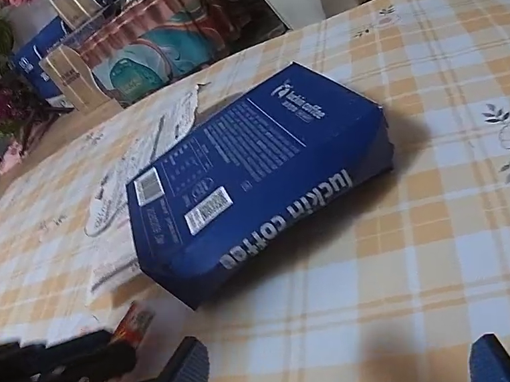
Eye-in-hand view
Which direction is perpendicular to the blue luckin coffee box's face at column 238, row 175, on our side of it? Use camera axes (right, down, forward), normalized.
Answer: (-0.50, -0.65, -0.58)
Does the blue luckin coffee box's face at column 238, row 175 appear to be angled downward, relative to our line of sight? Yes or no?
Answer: No.
